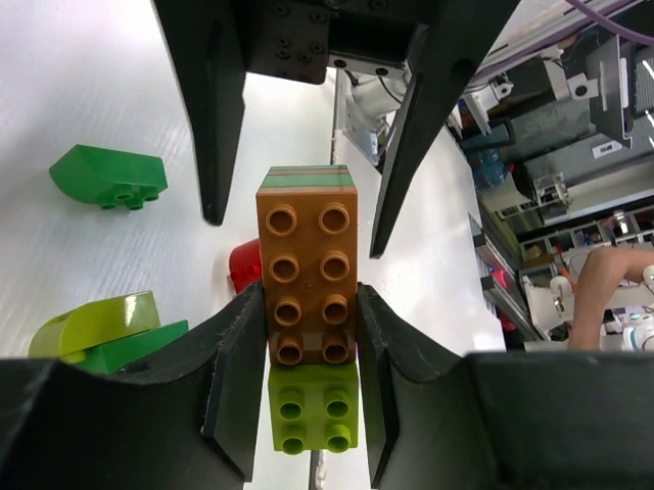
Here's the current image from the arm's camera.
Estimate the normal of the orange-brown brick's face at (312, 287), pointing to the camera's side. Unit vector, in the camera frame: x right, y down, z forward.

(0.03, 0.33, -0.94)

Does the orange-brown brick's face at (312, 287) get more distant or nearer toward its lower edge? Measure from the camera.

more distant

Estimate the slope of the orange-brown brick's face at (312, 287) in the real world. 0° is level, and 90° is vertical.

64°

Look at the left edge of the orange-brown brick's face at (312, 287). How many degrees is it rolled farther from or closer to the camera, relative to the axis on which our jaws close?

closer to the camera by 2°

